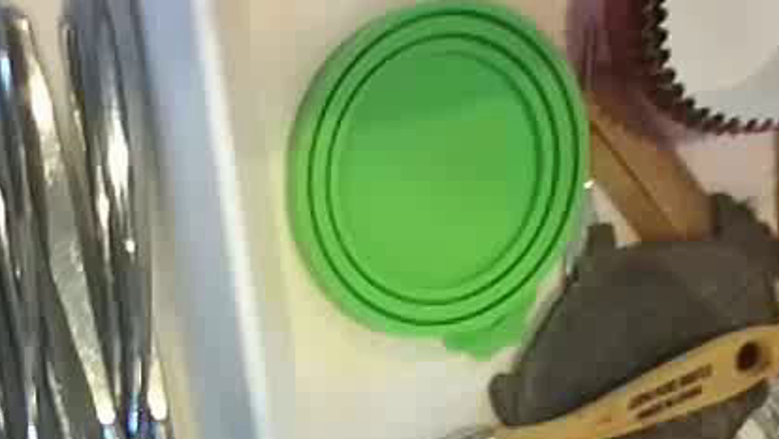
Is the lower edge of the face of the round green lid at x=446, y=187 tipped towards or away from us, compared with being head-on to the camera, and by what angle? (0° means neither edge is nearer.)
1 deg away
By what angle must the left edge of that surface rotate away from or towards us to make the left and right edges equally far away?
turn it 27 deg away from us
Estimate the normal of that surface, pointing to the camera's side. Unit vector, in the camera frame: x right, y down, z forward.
x=0.43, y=0.03, z=-0.90
